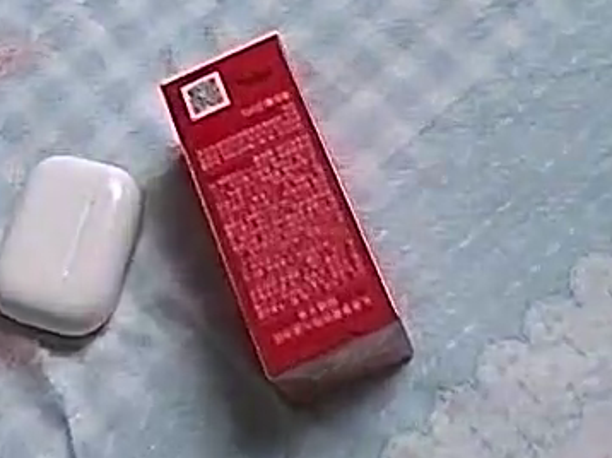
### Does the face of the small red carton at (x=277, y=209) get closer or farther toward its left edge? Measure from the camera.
farther

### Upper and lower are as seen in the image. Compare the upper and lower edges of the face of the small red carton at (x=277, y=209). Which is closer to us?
lower

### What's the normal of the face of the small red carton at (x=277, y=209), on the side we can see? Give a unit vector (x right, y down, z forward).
x=-0.22, y=-0.34, z=-0.92

